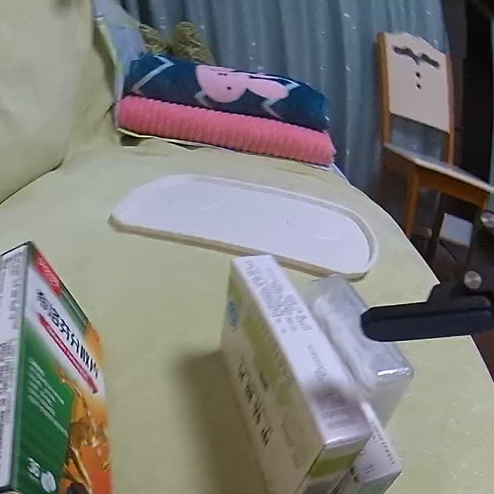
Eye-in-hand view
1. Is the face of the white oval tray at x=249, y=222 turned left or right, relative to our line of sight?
Right
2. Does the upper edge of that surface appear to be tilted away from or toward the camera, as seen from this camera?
Away from the camera
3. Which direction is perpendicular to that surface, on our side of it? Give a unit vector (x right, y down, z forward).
x=0.13, y=-0.92, z=-0.38
